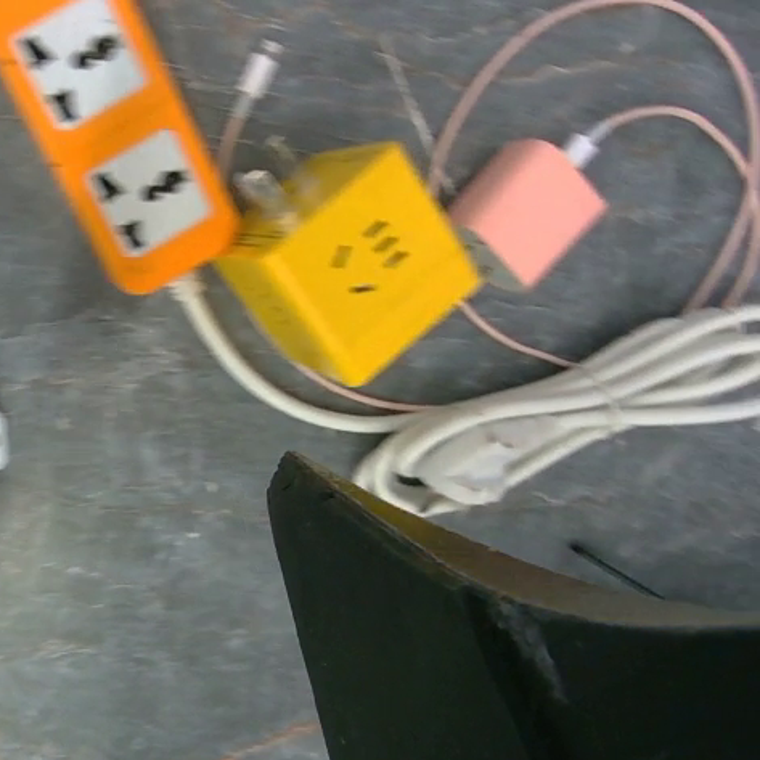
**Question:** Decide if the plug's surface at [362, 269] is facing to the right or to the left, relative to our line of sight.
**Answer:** to the right

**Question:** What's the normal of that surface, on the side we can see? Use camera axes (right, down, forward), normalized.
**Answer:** [0.51, 0.21, -0.83]

